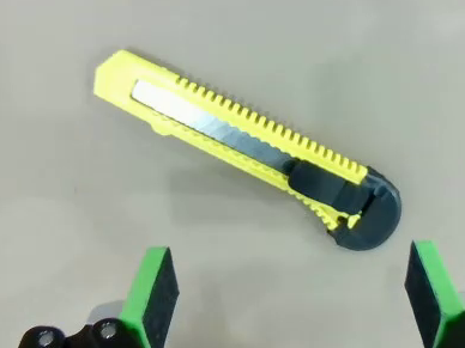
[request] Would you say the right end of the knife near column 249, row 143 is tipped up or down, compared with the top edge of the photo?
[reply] Down
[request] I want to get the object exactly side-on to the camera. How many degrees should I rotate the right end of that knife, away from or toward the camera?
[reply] Turn it toward the camera by 4 degrees
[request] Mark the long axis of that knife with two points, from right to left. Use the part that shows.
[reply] column 399, row 221 and column 99, row 62
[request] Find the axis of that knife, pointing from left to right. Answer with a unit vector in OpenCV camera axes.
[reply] [0.89, 0.46, 0.06]
